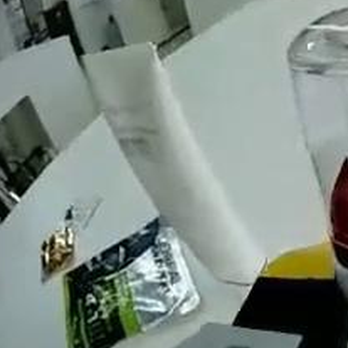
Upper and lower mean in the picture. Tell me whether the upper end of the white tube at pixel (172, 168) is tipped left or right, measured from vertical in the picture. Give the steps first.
Ends: upper (115, 41); lower (251, 283)
Result: left

